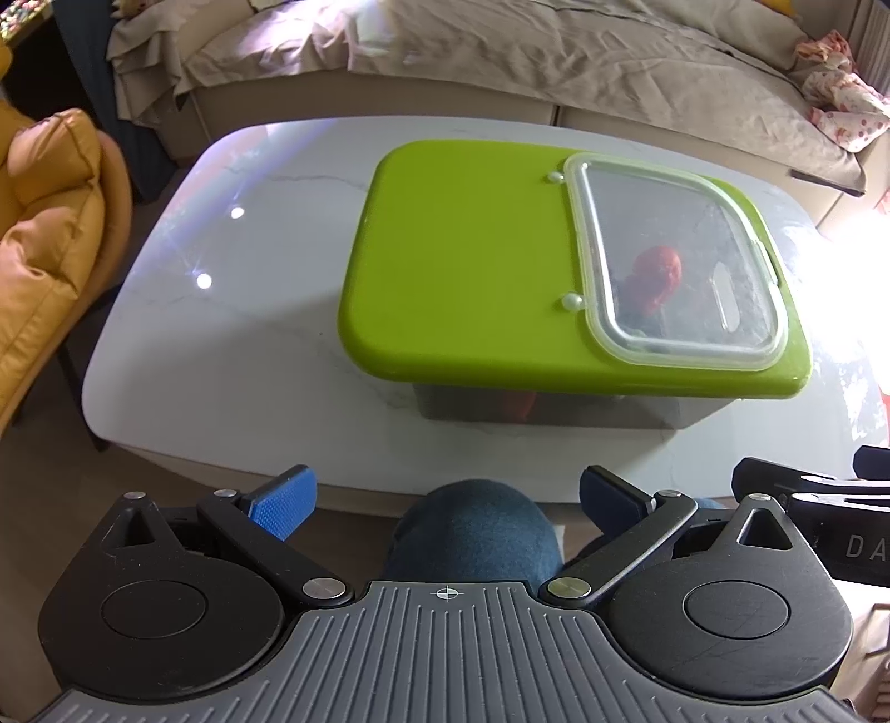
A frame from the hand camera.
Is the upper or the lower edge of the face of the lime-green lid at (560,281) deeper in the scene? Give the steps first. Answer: Normal (right, down, forward): [-0.03, -0.43, -0.90]
Result: the upper edge
